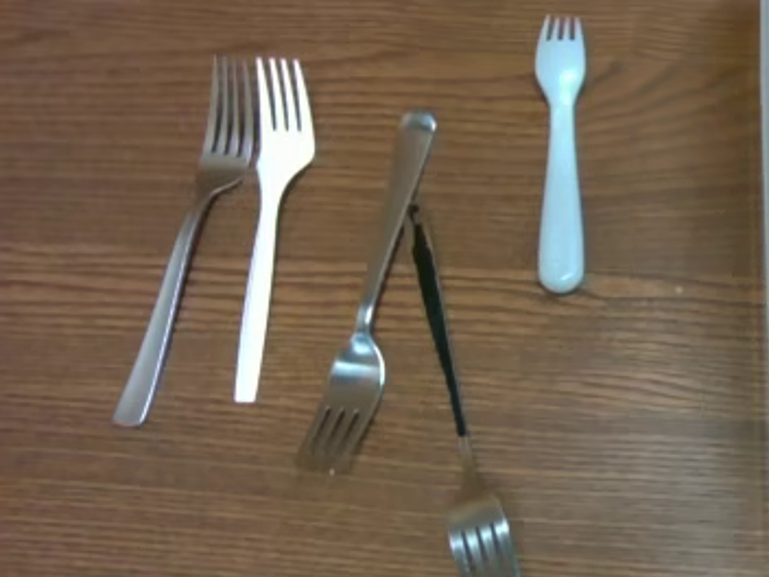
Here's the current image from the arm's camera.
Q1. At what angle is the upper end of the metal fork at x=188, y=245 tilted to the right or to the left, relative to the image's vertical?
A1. 20° to the right

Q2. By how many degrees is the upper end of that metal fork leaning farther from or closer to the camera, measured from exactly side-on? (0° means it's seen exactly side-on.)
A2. 16° farther from the camera

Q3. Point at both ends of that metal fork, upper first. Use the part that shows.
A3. x=253, y=67 and x=123, y=425

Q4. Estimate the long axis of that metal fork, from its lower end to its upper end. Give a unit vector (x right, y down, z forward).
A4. x=0.27, y=-0.92, z=0.28

